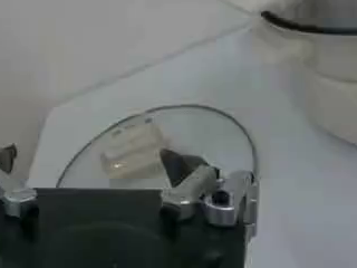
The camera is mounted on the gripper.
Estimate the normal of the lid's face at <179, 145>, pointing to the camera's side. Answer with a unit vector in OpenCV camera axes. [-0.32, -0.74, -0.59]
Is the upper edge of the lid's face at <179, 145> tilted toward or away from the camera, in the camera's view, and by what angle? 50° away
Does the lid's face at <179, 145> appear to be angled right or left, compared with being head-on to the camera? left
